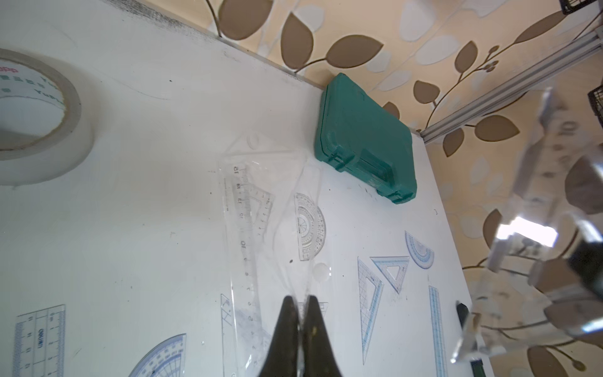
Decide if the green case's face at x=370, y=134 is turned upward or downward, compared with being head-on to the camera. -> Up
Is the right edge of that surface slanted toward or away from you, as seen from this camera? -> Away
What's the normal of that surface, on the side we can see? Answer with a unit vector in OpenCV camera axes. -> x=0.53, y=-0.32, z=-0.79
